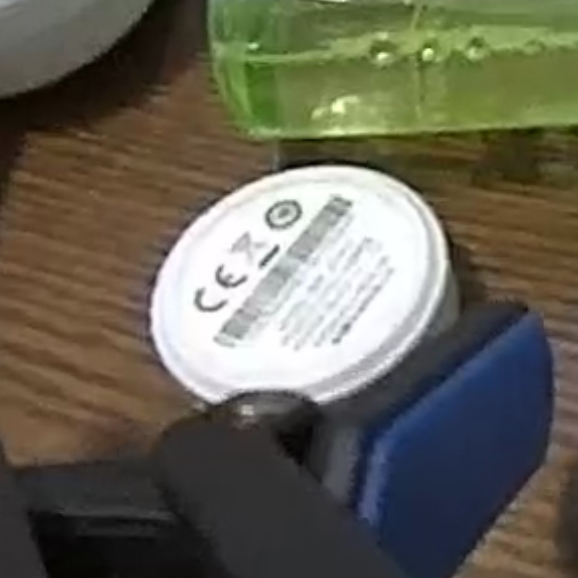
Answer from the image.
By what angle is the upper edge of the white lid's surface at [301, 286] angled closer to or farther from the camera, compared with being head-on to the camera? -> Farther from the camera by 42 degrees.
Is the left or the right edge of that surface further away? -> The left edge.
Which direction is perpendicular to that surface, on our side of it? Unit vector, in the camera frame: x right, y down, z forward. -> [-0.30, -0.64, -0.71]
